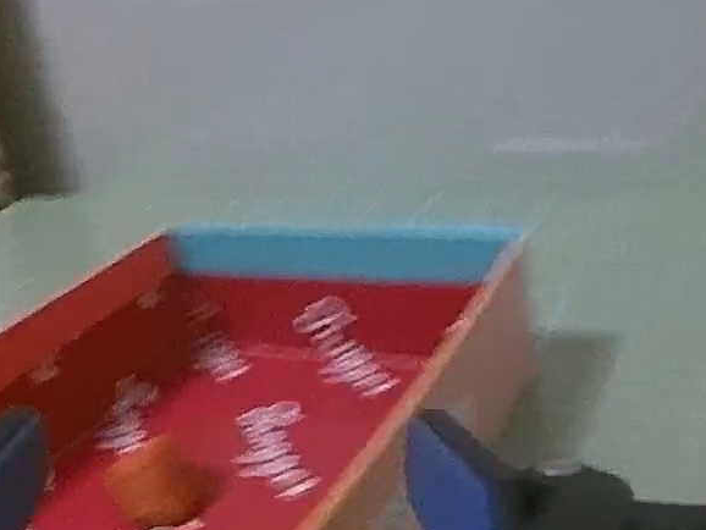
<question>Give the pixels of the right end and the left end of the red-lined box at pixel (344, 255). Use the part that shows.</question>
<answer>(518, 255) and (170, 253)</answer>
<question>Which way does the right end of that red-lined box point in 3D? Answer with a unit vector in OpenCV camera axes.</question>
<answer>(0.88, 0.01, -0.47)</answer>
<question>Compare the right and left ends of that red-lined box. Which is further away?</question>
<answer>the left end</answer>
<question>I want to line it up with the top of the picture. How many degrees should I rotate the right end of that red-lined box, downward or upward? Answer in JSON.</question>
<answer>{"turn": "none", "degrees": 0}</answer>
